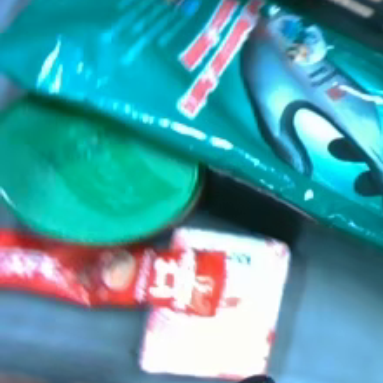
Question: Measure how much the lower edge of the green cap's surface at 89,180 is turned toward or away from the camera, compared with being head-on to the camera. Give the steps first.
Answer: Normal (right, down, forward): (-0.03, -0.05, -1.00)
Result: 4° toward

